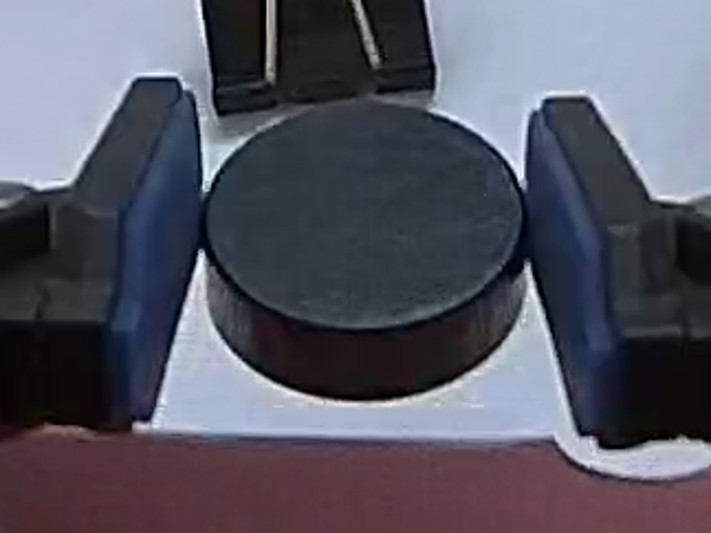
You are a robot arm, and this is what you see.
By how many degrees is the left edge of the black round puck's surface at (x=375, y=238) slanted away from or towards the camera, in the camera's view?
5 degrees away
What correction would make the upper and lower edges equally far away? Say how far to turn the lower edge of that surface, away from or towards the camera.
Turn it 46 degrees away from the camera
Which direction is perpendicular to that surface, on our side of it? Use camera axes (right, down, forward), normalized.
(-0.07, -0.71, -0.70)
